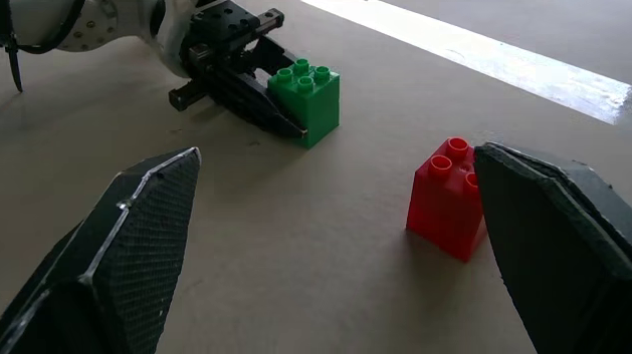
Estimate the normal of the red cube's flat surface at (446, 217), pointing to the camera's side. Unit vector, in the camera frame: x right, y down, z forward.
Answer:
x=-0.64, y=0.53, z=-0.56
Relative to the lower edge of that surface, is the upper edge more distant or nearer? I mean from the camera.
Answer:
nearer
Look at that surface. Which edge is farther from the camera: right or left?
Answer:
left
